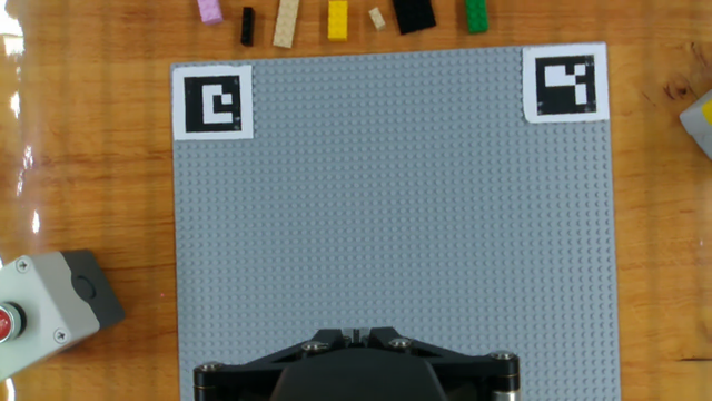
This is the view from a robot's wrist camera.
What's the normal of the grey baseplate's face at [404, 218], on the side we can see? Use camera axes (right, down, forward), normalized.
[-0.06, -0.03, -1.00]
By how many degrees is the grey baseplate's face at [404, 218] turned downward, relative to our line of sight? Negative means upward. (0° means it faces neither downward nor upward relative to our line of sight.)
0
